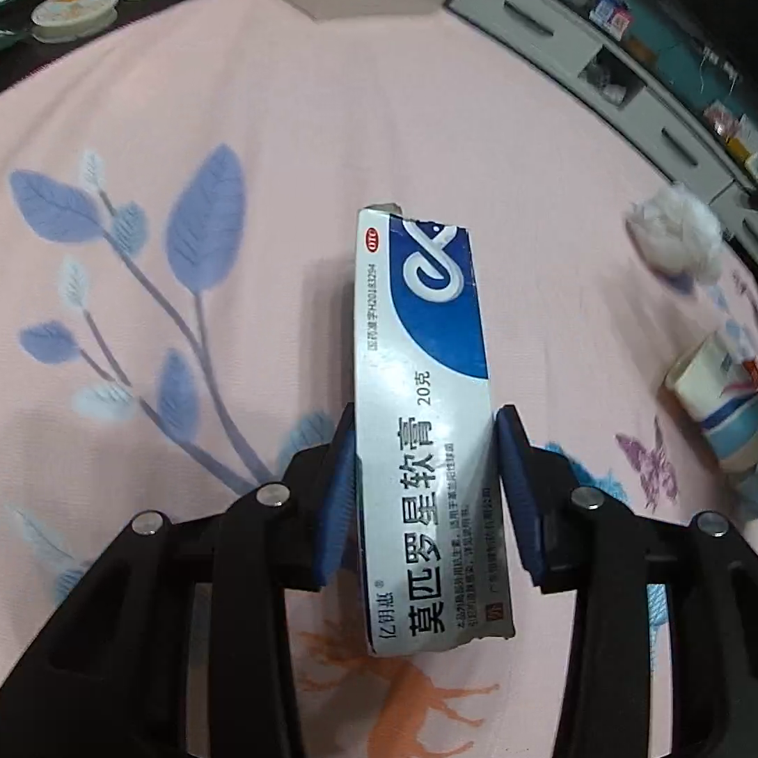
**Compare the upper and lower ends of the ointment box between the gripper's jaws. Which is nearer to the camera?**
The lower end

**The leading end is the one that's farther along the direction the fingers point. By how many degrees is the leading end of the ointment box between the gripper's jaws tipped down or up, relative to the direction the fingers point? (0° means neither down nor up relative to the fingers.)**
49 deg up

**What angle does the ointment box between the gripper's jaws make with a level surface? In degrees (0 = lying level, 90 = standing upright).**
4 deg

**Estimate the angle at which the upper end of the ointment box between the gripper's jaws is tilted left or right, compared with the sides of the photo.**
5 deg left

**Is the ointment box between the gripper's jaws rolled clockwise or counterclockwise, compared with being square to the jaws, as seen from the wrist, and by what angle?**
6 deg counterclockwise

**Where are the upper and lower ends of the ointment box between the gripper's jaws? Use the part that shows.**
408,203 and 445,652

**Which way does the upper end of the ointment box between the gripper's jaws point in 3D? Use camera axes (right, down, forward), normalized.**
[-0.04, -0.96, 0.29]

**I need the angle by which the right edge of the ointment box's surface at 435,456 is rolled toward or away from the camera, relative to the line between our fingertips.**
16 deg away from the camera

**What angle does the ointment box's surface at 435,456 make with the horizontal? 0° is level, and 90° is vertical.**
11 deg

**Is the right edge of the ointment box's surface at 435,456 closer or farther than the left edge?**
Farther

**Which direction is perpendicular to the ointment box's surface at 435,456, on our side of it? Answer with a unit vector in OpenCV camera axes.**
[0.19, -0.29, -0.94]

